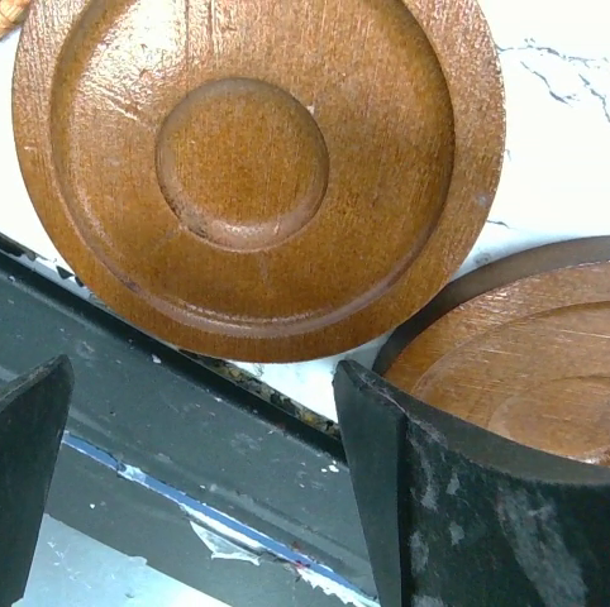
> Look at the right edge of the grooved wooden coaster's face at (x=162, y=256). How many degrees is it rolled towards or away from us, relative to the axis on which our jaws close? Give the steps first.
Normal (right, down, forward): (-0.08, 0.51, -0.86)
Line between the fingertips: (0.99, -0.02, 0.16)
Result: 13° towards
